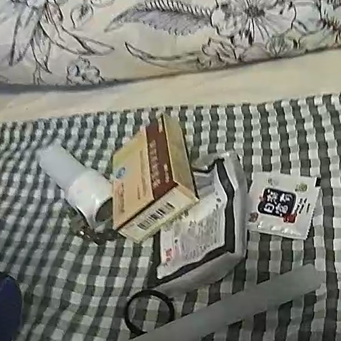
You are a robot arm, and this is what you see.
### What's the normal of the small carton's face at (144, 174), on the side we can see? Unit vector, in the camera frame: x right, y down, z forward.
[-0.68, -0.51, -0.53]

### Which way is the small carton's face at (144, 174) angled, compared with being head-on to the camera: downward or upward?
Upward

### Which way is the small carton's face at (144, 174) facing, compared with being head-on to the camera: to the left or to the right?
To the left

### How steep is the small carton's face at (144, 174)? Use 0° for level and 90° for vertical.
29 degrees

